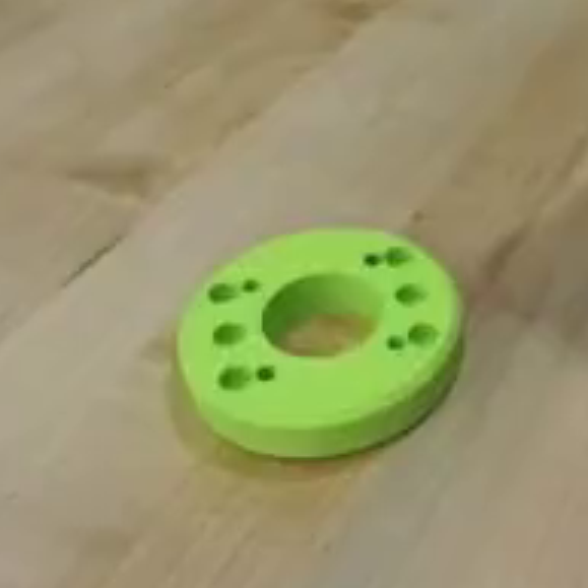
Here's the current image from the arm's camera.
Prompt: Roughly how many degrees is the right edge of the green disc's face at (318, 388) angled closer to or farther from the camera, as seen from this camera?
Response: 10° closer.

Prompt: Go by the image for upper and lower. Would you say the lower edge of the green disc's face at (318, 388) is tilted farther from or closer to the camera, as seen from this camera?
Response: Closer.

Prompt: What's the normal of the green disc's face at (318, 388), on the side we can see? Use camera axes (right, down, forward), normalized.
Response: (-0.13, -0.70, -0.70)

